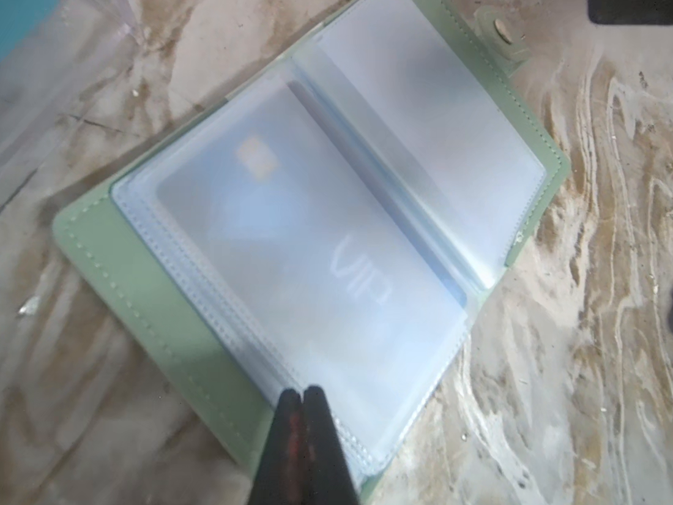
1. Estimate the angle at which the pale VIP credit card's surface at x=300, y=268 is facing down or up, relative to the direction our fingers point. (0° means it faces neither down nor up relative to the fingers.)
Up by 41 deg.
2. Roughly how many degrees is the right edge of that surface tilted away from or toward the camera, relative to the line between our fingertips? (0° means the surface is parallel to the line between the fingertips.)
Away by 19 deg.
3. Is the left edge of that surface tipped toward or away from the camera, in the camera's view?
Toward.
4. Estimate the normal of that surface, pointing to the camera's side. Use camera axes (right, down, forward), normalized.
[0.42, -0.08, -0.91]
